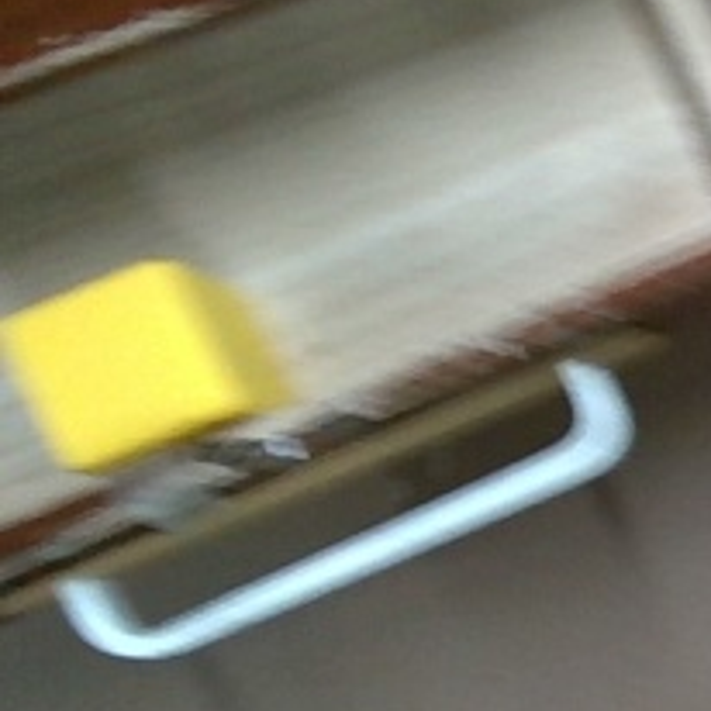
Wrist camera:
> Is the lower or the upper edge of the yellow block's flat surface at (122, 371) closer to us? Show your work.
Normal (right, down, forward): [-0.35, -0.16, -0.92]
Result: lower
